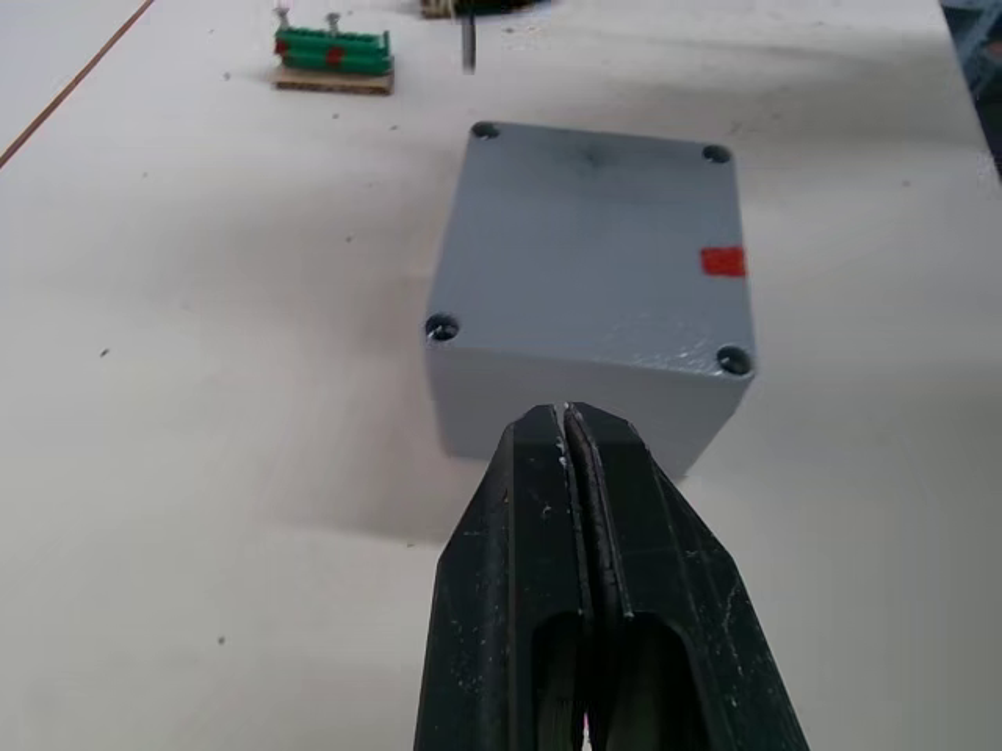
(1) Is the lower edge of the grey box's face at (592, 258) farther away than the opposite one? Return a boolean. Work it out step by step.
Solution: Normal (right, down, forward): x=0.03, y=-0.54, z=-0.84
Result: False
